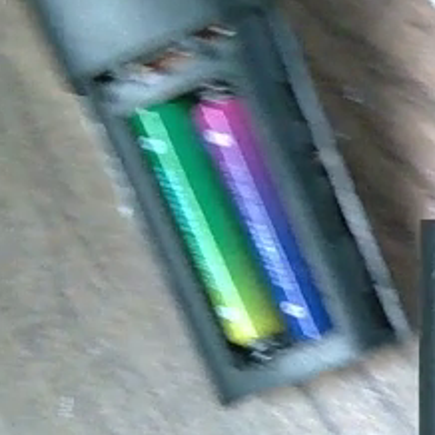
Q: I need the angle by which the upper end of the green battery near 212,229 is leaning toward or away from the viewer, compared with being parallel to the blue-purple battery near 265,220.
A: 1 degree toward
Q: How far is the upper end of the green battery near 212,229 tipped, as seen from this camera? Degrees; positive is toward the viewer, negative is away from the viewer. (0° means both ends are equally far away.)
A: -3
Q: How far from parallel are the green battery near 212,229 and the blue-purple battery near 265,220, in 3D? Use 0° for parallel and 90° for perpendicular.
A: 1 degree
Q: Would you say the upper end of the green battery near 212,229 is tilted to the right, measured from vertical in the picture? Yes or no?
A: No
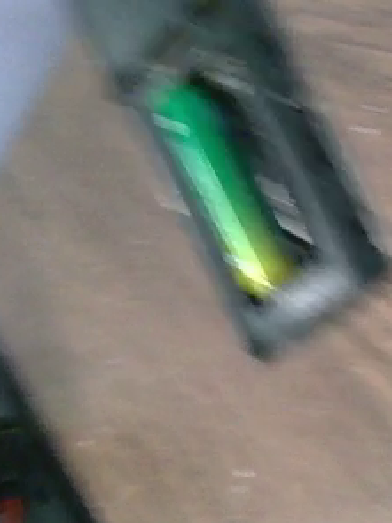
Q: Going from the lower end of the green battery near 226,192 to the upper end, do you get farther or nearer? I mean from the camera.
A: Farther
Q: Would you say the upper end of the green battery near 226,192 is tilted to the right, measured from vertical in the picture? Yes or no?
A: No
